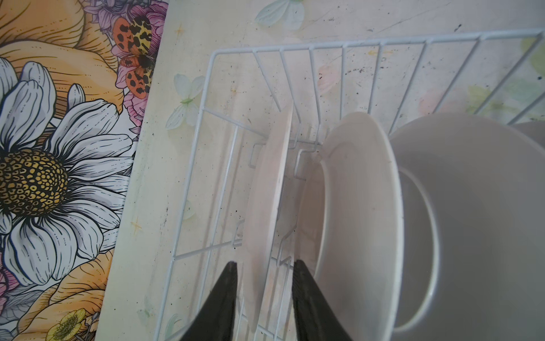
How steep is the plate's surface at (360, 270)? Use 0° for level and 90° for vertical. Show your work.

Normal (right, down, forward): x=-0.93, y=-0.20, z=-0.31
Up: x=-0.37, y=-0.07, z=-0.93
Result: 50°

